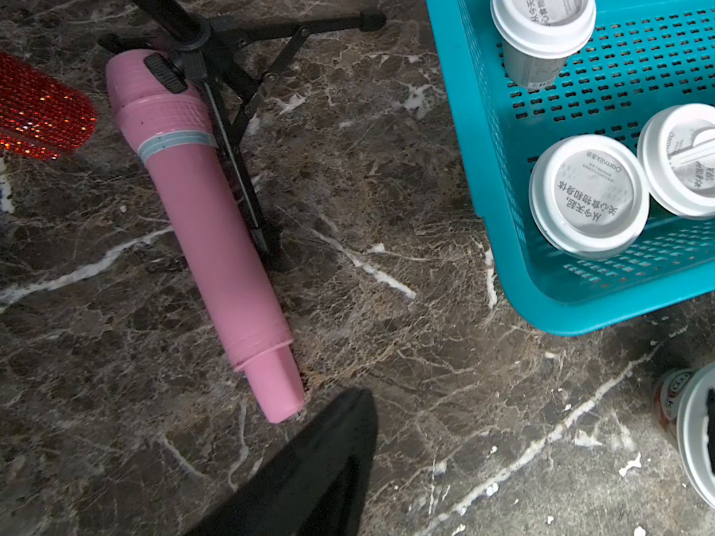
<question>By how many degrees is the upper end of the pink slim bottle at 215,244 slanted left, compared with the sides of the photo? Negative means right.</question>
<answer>22</answer>
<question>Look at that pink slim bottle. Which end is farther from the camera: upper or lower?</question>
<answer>upper</answer>
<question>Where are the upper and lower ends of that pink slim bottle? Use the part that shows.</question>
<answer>136,49 and 286,418</answer>
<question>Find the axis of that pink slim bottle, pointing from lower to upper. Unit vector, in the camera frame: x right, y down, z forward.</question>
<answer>x=-0.42, y=-0.90, z=0.12</answer>
